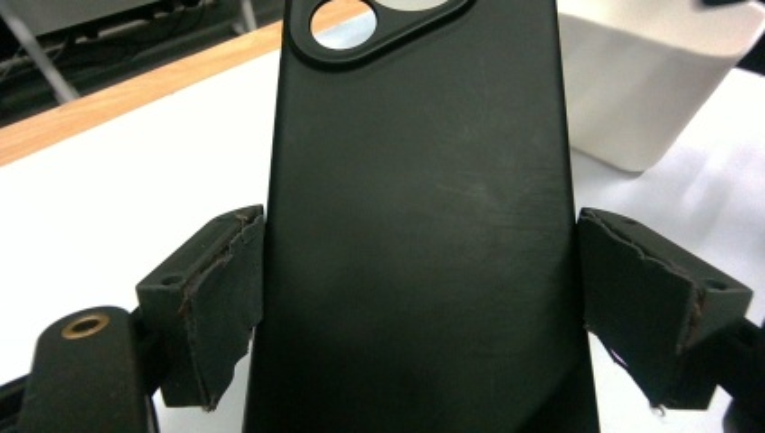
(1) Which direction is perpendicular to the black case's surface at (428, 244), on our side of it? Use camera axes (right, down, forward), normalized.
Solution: [-0.04, -0.22, -0.97]
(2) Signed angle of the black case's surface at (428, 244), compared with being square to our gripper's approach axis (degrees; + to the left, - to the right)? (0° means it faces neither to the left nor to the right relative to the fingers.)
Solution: 3
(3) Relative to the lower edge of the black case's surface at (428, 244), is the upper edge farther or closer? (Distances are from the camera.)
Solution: farther
